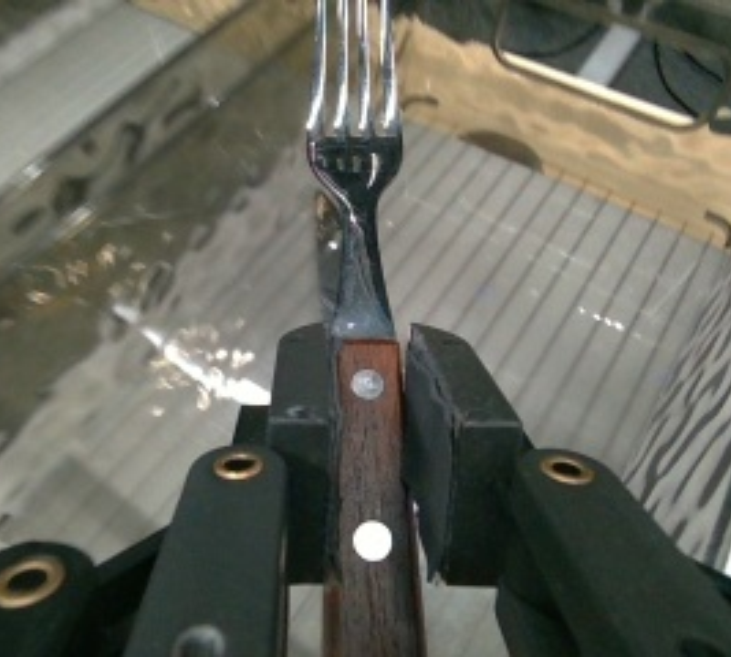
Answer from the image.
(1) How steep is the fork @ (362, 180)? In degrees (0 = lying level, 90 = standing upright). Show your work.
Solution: Ends: upper (372, 1); lower (353, 338)
Axis, lower to upper (right, down, forward): [0.05, -0.94, 0.33]
Up: [0.05, -0.51, -0.86]
Result: 11 degrees
